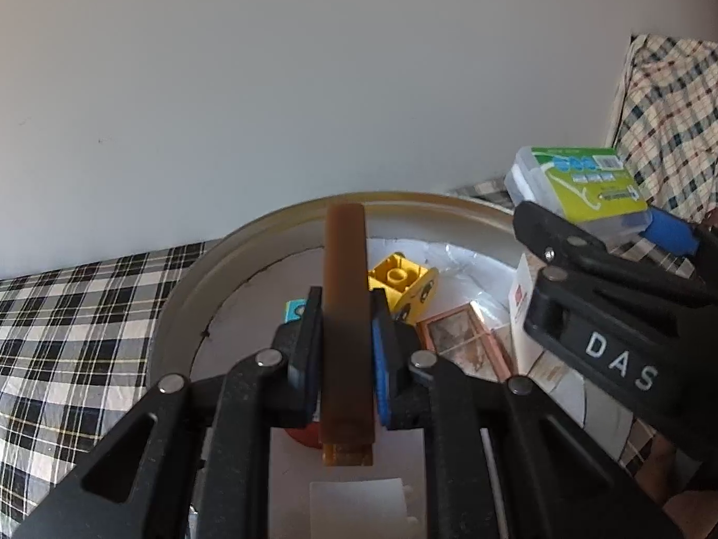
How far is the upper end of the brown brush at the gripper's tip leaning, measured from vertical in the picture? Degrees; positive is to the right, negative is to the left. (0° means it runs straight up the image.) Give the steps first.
Ends: upper (343, 202); lower (350, 466)
Result: -1
